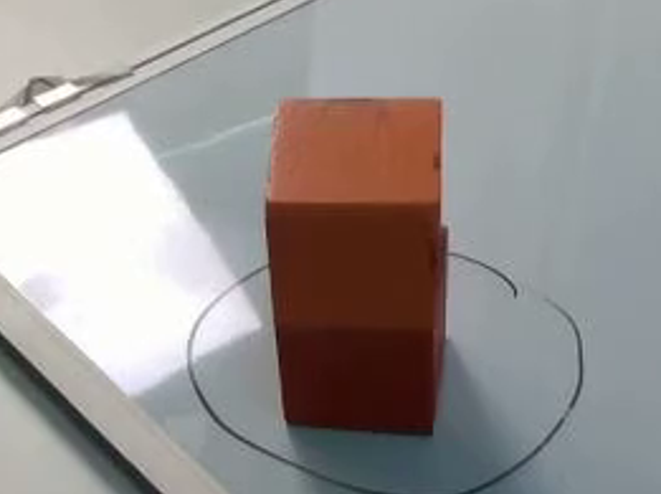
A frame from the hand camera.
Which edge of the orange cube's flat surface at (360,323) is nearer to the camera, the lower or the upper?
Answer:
Upper
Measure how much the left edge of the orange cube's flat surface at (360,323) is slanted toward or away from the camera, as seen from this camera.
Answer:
3 degrees away
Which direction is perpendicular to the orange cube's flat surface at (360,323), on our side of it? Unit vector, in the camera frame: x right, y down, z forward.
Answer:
x=-0.05, y=0.69, z=-0.72
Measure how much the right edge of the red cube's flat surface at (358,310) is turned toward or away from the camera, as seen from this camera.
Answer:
3 degrees toward
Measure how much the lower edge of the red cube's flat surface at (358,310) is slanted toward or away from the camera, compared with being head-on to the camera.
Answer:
46 degrees away
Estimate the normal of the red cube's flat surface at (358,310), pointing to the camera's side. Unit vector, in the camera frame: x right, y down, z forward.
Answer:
x=-0.05, y=0.69, z=-0.72
